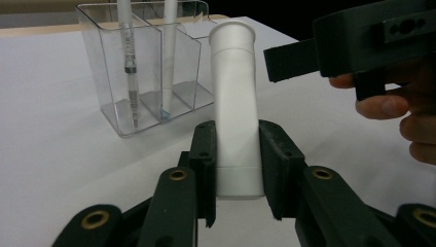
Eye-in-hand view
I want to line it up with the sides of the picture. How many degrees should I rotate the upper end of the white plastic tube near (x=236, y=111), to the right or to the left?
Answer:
turn it right by 4 degrees
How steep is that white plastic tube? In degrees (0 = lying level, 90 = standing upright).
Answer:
27 degrees
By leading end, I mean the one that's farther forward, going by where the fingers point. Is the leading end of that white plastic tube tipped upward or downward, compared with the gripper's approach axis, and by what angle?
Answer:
up by 51 degrees
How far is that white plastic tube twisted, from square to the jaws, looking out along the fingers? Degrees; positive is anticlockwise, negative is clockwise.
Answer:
3
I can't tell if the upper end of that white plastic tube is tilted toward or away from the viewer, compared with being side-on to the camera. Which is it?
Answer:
away
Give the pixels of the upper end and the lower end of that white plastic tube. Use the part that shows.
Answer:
(x=229, y=20) and (x=243, y=198)
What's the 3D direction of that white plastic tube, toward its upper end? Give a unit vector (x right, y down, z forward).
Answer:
(-0.04, -0.93, 0.37)
